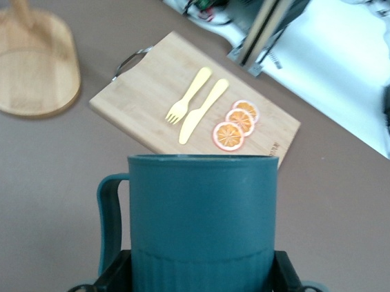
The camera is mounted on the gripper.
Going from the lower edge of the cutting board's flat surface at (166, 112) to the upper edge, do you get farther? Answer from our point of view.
Yep
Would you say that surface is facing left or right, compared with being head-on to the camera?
Right
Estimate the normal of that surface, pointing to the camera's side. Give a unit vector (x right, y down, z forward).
[0.22, -0.48, -0.85]
